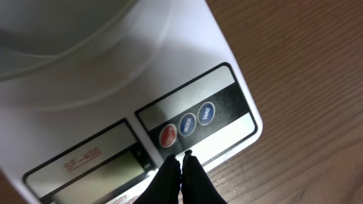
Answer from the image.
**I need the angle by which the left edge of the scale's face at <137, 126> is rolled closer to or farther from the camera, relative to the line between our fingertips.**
11° closer to the camera

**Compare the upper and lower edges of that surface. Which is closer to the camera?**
the upper edge

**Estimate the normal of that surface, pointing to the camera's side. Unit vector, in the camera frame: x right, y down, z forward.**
[0.19, 0.12, -0.98]

